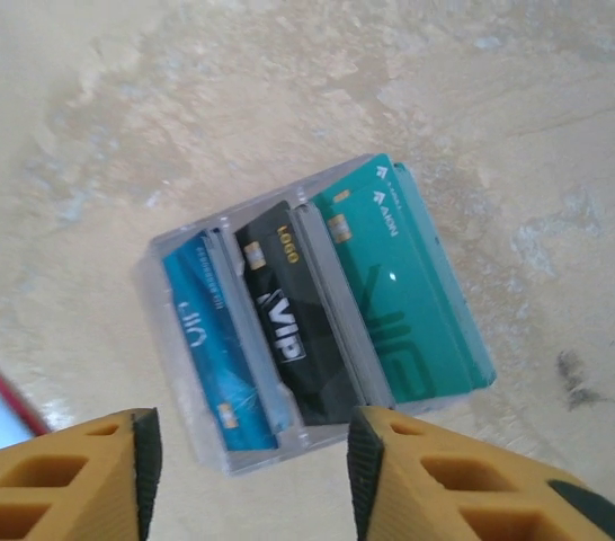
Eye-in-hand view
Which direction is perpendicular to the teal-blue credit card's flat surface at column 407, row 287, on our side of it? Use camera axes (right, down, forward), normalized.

[-0.54, 0.13, -0.83]

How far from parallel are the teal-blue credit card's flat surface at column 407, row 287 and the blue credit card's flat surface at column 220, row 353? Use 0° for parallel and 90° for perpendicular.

4°

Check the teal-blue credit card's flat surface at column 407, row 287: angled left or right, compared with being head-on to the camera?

Left

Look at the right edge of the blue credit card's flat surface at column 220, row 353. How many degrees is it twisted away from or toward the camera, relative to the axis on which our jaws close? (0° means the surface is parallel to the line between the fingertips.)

Toward the camera by 42°

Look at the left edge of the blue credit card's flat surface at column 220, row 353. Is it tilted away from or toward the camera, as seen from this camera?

Away from the camera

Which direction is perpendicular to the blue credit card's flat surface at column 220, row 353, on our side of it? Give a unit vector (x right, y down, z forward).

[-0.59, 0.16, -0.79]

